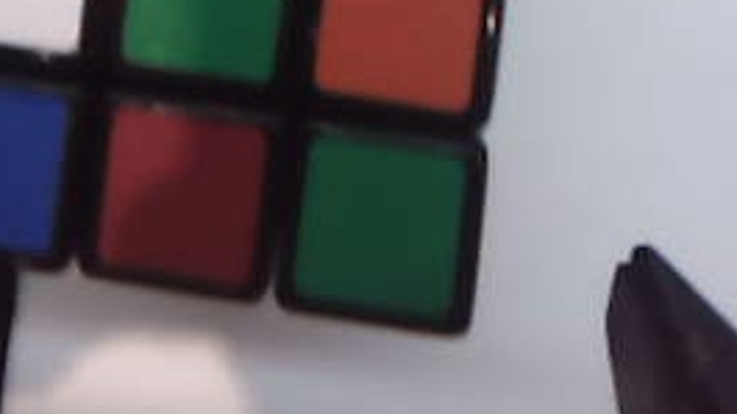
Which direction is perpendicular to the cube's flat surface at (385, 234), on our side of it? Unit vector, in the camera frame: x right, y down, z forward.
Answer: x=-0.01, y=0.30, z=-0.95
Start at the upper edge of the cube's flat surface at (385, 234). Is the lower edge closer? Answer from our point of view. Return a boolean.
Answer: False
